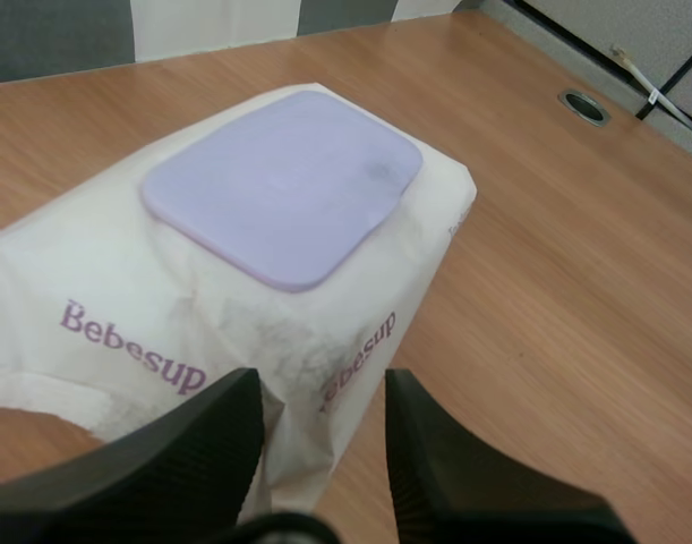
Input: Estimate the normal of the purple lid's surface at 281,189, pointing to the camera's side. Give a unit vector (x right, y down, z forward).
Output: x=0.23, y=-0.55, z=-0.80
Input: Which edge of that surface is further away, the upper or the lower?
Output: the upper edge
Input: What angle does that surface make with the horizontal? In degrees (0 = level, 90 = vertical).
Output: 6 degrees
